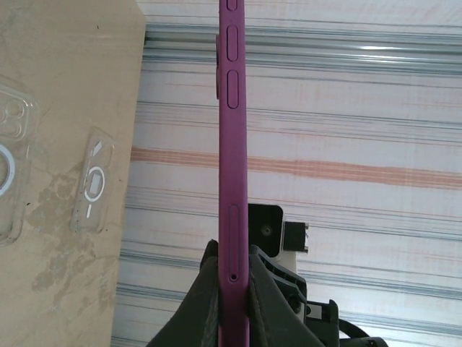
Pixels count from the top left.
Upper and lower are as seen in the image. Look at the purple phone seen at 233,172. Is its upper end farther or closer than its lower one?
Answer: Farther.
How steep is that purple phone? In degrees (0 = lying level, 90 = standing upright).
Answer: 7°.
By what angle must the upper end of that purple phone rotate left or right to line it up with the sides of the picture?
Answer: Turn it 1° right.
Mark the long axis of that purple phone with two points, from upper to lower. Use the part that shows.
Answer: 230,0 and 235,346
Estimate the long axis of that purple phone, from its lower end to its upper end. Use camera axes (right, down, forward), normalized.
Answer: x=-0.01, y=-0.99, z=0.14
